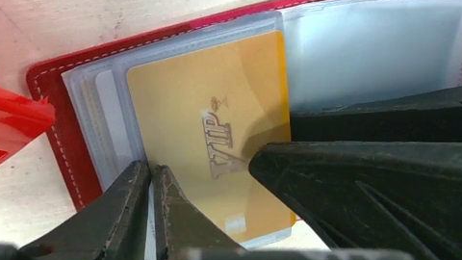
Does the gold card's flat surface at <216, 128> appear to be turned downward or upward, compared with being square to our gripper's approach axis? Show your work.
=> Normal (right, down, forward): (0.32, 0.39, -0.86)
Fingers: (-0.09, -0.78, 0.62)
Result: Upward.
